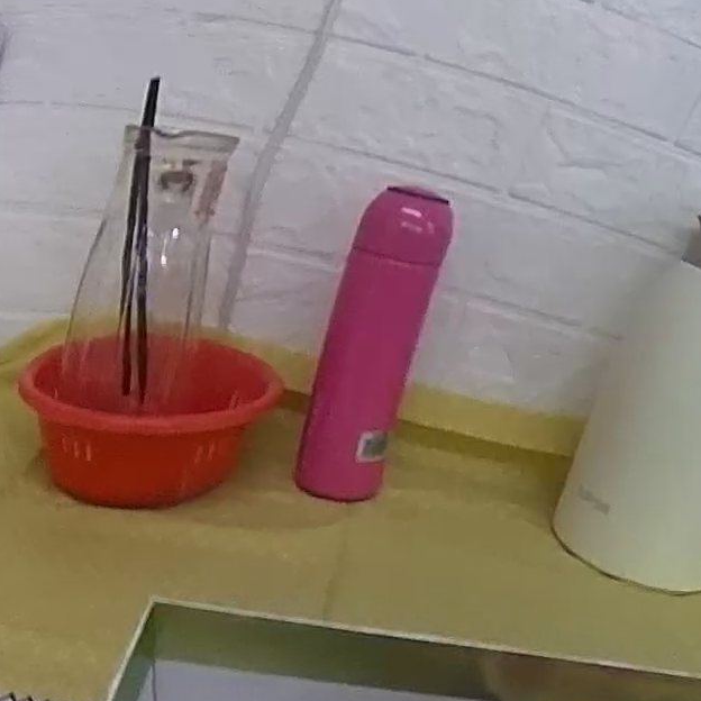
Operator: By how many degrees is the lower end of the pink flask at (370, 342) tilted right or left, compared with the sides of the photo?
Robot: left by 15 degrees
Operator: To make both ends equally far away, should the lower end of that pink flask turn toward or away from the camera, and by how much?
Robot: turn it toward the camera by 10 degrees
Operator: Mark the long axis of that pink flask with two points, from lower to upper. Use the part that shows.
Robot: (335, 500) and (419, 189)
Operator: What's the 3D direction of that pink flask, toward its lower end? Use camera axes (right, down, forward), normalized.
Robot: (-0.21, 0.96, 0.19)
